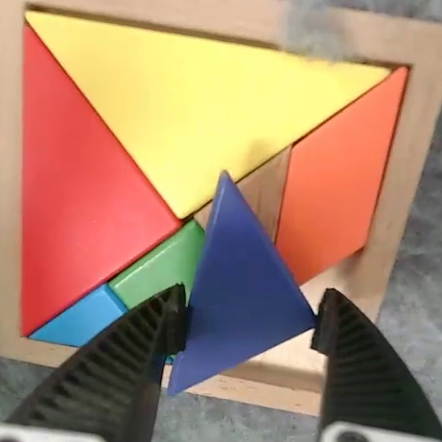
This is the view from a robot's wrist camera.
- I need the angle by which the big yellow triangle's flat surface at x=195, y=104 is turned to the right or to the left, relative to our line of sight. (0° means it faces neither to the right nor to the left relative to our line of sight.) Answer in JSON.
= {"direction": "left", "degrees": 10}
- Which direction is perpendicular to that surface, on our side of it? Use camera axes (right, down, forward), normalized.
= (-0.11, 0.25, -0.96)
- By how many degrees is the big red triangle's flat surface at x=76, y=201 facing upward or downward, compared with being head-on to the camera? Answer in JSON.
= {"direction": "down", "degrees": 15}
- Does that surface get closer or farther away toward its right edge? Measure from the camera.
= closer
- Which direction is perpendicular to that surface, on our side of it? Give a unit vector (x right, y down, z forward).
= (-0.13, 0.27, -0.95)
